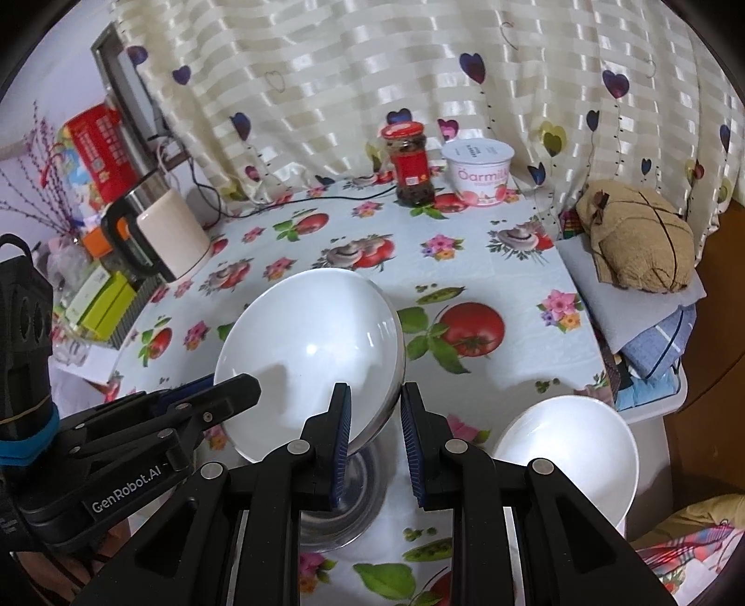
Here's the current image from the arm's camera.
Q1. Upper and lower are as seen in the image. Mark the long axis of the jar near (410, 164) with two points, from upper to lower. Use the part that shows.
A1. (400, 122) and (418, 206)

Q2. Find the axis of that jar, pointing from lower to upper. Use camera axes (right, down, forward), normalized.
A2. x=-0.24, y=-0.63, z=-0.74

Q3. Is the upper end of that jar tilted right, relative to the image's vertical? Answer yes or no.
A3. no

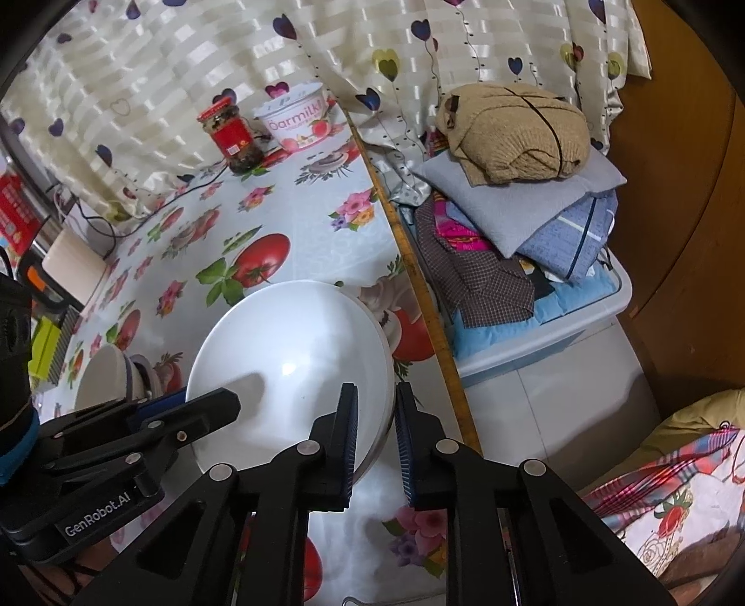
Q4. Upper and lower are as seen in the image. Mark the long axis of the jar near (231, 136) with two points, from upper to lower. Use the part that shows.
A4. (212, 104) and (252, 169)

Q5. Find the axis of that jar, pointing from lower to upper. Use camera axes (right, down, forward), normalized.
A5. x=-0.26, y=-0.52, z=-0.81

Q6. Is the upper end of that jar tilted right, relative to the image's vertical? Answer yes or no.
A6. no

